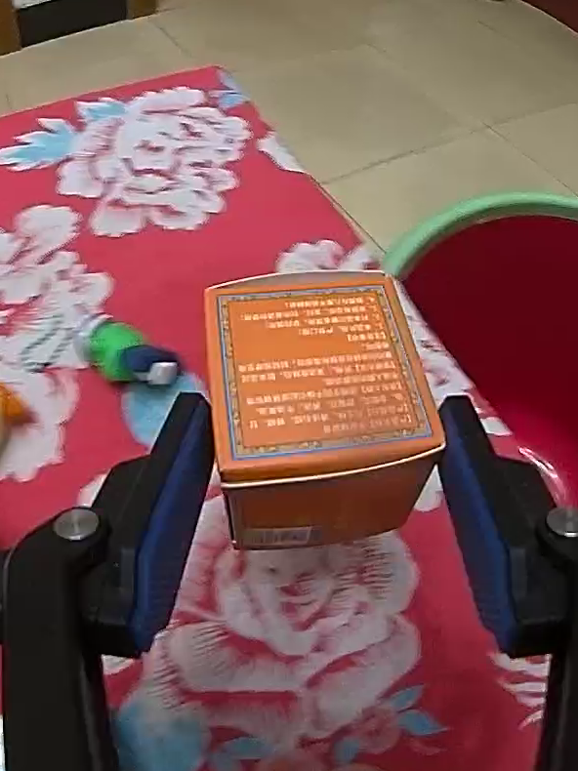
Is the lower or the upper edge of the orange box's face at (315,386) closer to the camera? lower
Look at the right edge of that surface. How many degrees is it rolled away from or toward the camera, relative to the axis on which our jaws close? 4 deg away
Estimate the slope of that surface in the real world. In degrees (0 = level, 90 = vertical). 4 deg
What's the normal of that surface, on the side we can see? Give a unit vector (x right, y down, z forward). (0.02, -0.48, -0.88)
